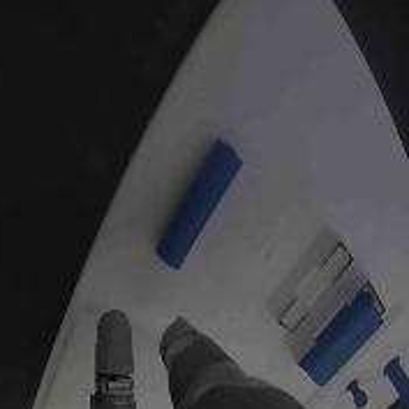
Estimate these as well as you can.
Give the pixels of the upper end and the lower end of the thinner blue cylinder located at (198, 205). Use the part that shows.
(231, 149) and (166, 262)
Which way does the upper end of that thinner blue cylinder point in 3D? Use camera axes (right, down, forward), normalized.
(0.58, -0.81, -0.10)
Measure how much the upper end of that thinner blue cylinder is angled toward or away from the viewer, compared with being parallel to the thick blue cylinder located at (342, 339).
Away by 3°.
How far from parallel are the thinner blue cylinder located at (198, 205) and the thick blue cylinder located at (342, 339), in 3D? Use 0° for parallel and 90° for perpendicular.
3°.
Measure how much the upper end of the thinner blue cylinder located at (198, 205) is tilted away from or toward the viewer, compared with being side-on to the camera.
Toward by 7°.
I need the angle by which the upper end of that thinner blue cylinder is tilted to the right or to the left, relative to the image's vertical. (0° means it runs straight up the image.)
Right by 30°.
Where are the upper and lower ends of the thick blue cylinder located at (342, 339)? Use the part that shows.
(376, 300) and (308, 376)
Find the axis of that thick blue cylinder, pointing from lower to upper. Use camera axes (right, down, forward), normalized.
(0.58, -0.80, -0.15)
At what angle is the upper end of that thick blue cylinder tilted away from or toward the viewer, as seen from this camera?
Toward by 7°.
